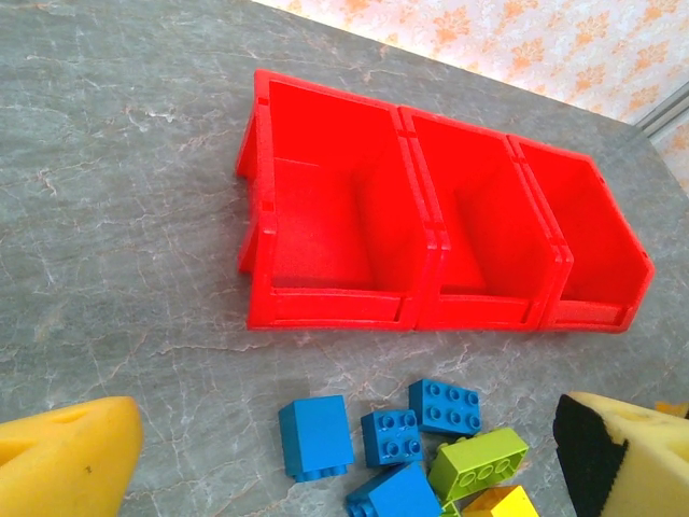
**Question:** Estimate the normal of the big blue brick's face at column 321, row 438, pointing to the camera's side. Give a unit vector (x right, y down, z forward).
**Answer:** (0.36, -0.47, -0.81)

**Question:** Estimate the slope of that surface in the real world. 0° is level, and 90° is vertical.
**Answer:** 3°.

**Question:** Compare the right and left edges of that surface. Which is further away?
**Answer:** The right edge.

